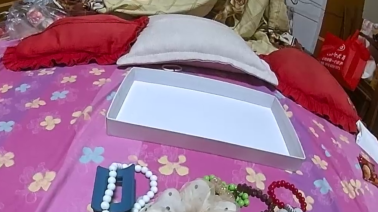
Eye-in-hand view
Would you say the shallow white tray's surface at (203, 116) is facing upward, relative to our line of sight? Yes.
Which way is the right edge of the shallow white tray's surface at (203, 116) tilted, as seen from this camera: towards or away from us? Away.
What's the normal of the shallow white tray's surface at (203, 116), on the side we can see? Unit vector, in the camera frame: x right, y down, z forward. x=0.19, y=-0.84, z=-0.51
